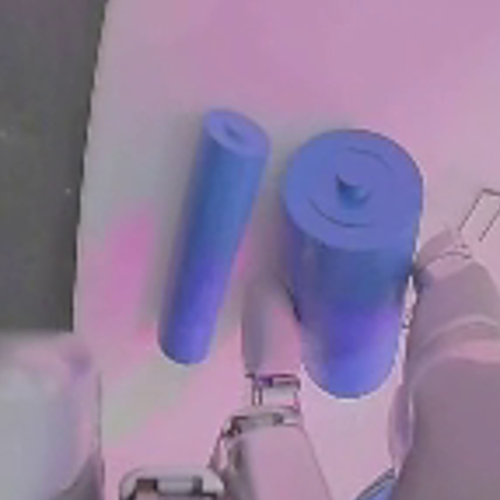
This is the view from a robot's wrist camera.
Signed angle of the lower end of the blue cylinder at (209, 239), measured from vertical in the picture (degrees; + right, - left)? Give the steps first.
Ends: lower (178, 362); upper (246, 118)
Result: -16

